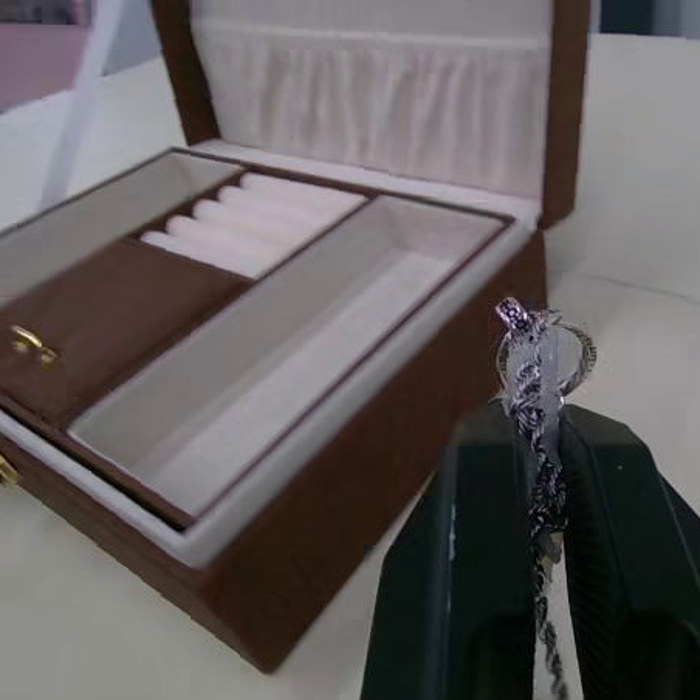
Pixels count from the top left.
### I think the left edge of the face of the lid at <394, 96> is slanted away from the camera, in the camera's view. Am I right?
Yep.

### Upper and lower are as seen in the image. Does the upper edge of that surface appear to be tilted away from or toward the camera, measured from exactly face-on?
Toward.

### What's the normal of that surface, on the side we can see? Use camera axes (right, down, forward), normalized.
[-0.69, 0.42, -0.60]

